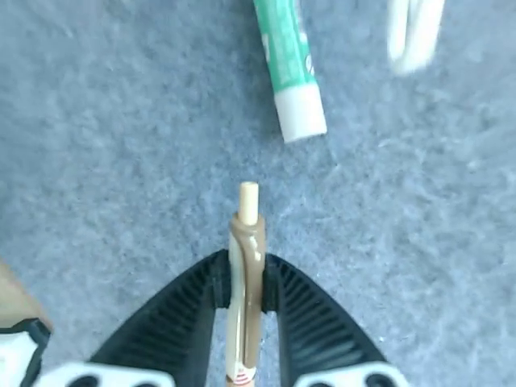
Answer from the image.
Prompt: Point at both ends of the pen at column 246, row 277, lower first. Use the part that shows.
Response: column 241, row 386 and column 251, row 181

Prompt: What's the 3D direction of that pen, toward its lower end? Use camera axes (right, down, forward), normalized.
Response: x=-0.05, y=0.97, z=0.22

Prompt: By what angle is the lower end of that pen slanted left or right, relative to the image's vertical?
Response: left by 3°

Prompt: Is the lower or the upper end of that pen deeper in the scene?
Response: the lower end

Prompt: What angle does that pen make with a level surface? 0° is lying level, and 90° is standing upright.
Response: 10°

